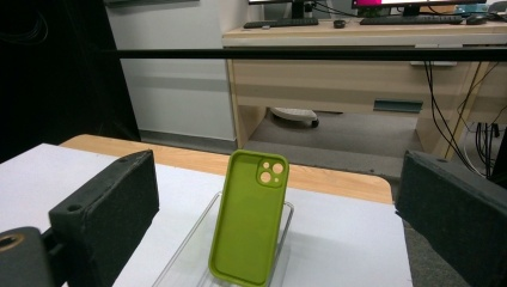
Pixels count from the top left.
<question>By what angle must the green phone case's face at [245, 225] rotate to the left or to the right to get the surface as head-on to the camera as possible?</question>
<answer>turn it 17° right</answer>
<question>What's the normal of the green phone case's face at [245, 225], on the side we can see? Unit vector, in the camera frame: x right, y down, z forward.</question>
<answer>[-0.26, -0.25, -0.93]</answer>
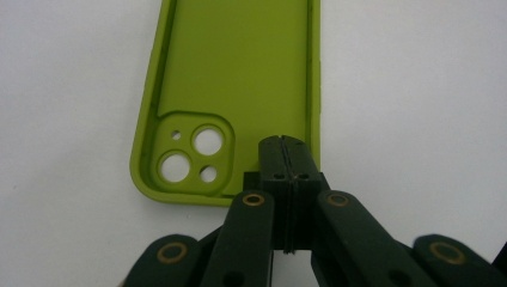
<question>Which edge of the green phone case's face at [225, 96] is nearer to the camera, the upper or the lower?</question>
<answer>lower</answer>
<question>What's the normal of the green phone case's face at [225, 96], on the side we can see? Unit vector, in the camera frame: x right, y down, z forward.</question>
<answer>[0.09, -0.24, -0.97]</answer>
